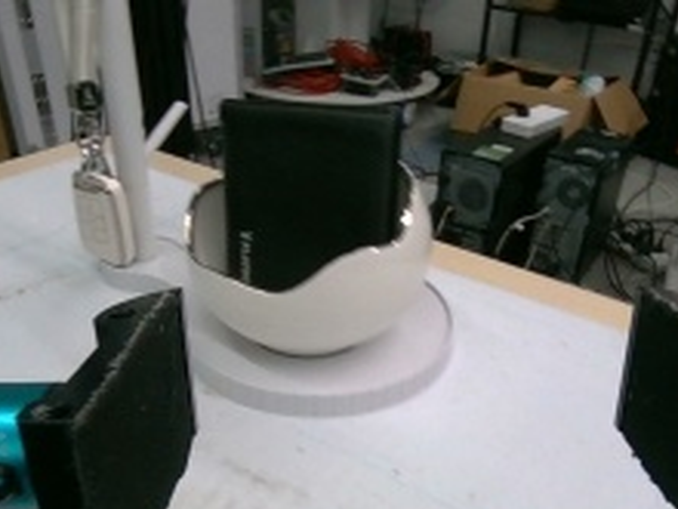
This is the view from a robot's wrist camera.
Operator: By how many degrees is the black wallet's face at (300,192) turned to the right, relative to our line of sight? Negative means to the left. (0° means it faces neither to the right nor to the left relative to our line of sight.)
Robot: -26
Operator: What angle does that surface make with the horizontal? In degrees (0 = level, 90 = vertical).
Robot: 73°
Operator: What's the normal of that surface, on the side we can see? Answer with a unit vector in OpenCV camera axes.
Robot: [-0.39, 0.13, -0.91]
